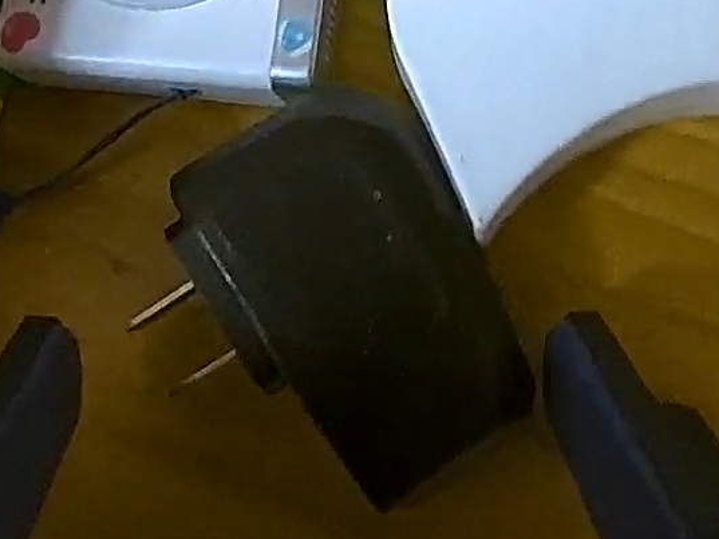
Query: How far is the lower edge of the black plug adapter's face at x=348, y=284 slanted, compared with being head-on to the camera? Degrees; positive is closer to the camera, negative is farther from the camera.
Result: -1
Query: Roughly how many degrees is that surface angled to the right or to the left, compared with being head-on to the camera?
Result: 4° left
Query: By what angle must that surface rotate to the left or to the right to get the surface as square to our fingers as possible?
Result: turn it 7° right
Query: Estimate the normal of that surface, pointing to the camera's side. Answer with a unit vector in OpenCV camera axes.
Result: (-0.05, -0.01, -1.00)
